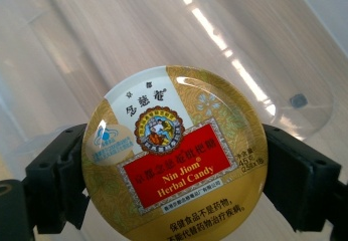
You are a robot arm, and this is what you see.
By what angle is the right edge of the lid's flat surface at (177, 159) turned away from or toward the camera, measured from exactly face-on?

6 degrees away

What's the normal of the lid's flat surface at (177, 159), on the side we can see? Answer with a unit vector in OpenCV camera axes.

(0.09, -0.01, -1.00)

